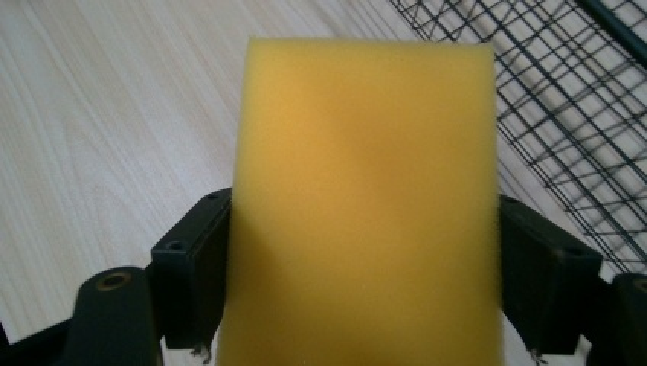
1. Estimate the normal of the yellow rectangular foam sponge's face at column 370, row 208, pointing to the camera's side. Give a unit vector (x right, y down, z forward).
x=-0.02, y=-0.11, z=-0.99
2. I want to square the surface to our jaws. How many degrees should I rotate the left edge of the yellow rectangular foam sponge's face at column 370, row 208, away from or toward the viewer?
Turn it toward the viewer by 1°
